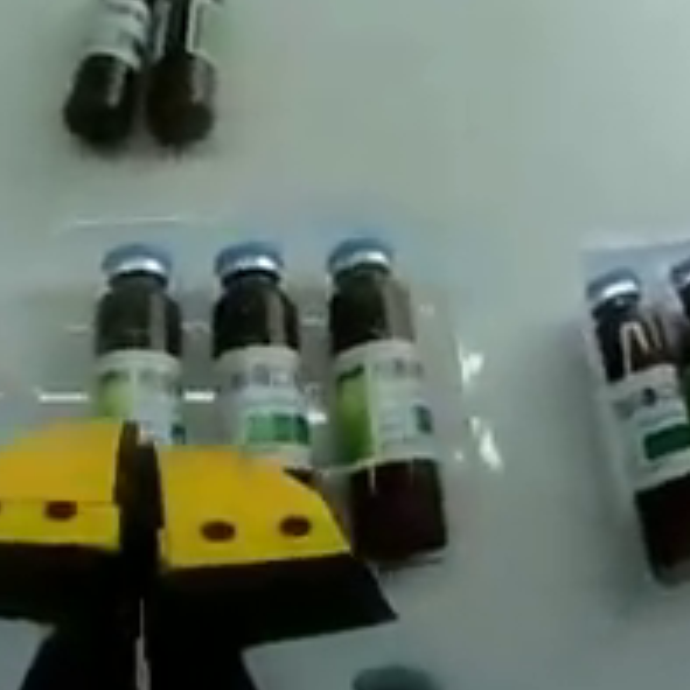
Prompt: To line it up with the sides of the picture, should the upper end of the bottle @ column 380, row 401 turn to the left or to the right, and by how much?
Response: turn it right by 7 degrees

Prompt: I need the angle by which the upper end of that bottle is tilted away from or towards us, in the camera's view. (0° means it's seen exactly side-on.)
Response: away by 22 degrees

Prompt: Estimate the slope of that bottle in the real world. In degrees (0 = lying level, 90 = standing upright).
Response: 3 degrees

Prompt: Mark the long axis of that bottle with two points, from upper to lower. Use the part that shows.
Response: column 357, row 238 and column 396, row 563

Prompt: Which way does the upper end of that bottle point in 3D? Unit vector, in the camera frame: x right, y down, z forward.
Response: x=-0.11, y=-0.89, z=0.43

